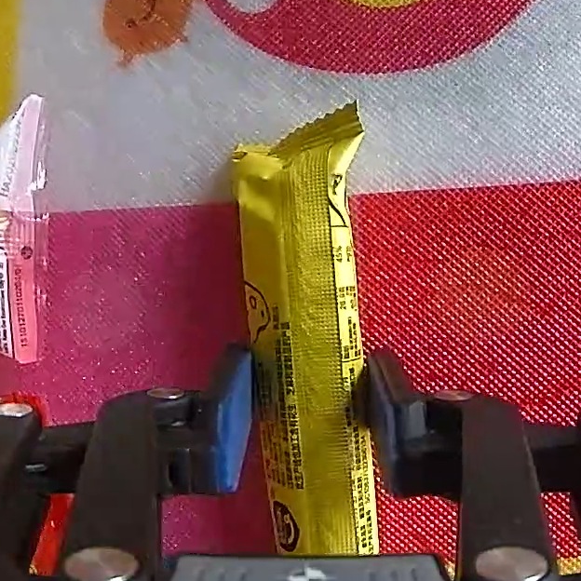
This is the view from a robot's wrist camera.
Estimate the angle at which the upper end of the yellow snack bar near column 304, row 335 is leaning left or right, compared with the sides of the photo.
6° left
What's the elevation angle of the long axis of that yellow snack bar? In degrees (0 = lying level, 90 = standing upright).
1°
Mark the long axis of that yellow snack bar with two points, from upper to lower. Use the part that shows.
column 281, row 110 and column 327, row 558
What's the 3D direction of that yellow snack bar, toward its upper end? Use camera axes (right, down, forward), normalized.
x=-0.10, y=-0.99, z=0.02
